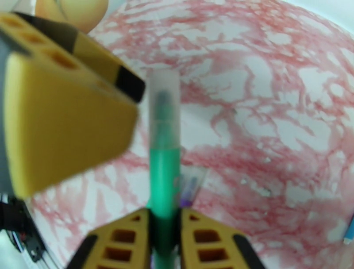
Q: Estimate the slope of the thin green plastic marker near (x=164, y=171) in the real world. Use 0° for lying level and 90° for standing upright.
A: 21°.
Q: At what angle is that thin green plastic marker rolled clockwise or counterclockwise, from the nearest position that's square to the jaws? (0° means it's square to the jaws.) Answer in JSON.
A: {"direction": "clockwise", "degrees": 1}
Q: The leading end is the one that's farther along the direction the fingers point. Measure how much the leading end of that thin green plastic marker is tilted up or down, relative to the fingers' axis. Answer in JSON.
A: {"direction": "up", "degrees": 59}
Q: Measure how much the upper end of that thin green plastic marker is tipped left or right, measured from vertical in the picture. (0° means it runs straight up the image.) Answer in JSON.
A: {"direction": "none", "degrees": 0}
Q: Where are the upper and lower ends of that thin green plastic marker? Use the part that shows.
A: (x=164, y=70) and (x=164, y=268)
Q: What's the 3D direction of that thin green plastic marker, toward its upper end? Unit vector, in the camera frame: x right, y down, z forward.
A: (0.00, -1.00, 0.03)
